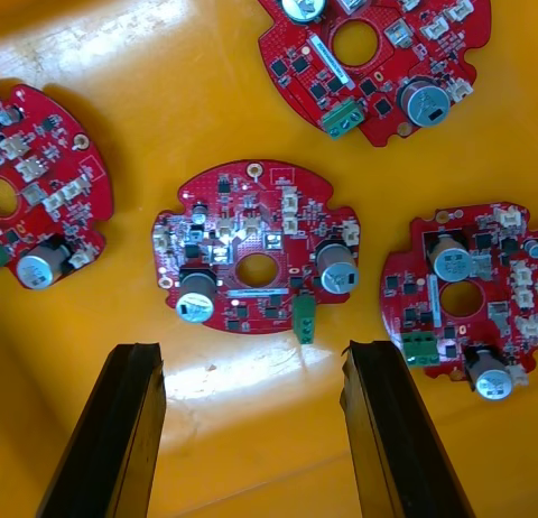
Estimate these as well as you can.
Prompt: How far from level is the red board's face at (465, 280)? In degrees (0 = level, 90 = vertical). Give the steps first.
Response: Normal (right, down, forward): (-0.13, 0.47, -0.88)
Up: (0.03, 0.45, -0.89)
Result: 9°

